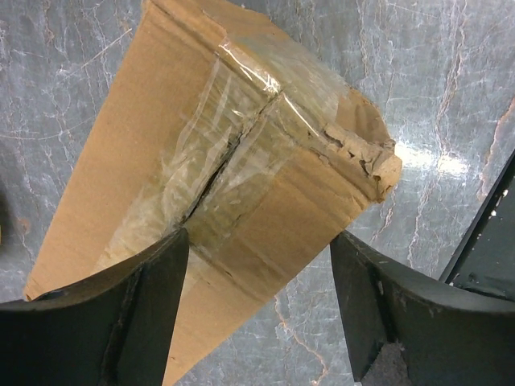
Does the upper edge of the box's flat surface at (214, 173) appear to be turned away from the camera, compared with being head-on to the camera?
nope
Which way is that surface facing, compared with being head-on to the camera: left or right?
left
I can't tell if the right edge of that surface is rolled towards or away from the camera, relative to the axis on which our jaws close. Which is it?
towards
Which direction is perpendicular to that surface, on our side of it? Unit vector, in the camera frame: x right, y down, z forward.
[-0.27, 0.35, -0.90]
